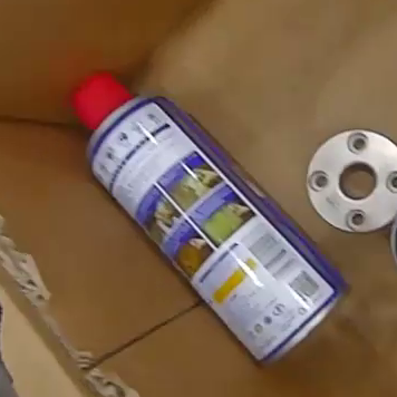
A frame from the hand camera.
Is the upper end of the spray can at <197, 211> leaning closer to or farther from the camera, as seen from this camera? farther from the camera
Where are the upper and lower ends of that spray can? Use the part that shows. <83, 84> and <308, 335>
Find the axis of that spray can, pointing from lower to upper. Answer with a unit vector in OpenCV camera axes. [-0.64, -0.71, 0.29]
